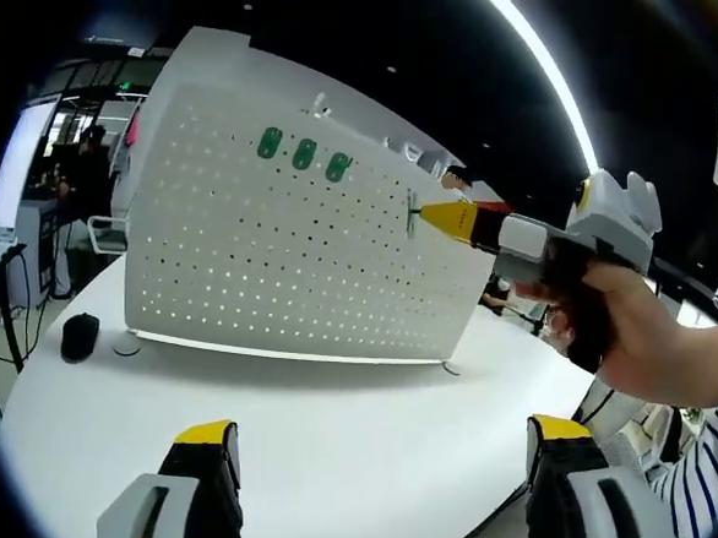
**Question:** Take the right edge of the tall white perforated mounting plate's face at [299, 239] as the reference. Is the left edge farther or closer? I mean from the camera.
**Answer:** Closer.

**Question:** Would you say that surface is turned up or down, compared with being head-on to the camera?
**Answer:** Down.

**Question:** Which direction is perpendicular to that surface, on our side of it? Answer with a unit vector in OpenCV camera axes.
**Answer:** x=0.42, y=0.31, z=-0.86

